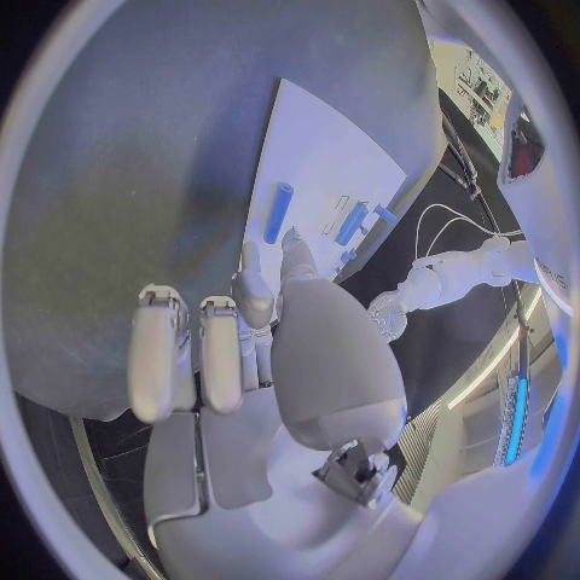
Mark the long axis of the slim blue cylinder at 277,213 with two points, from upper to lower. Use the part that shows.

287,184 and 268,243

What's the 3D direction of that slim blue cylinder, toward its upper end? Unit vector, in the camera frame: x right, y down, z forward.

(0.37, -0.55, -0.75)

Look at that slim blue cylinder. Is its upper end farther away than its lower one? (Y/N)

N

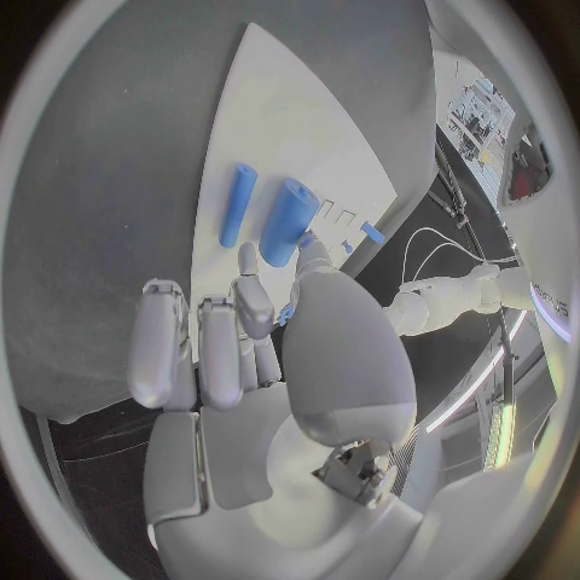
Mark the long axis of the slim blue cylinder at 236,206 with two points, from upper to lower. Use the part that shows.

248,166 and 225,247

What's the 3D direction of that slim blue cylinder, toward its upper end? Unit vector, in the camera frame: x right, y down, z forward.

(0.49, -0.57, -0.66)

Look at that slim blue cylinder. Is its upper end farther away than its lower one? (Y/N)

N

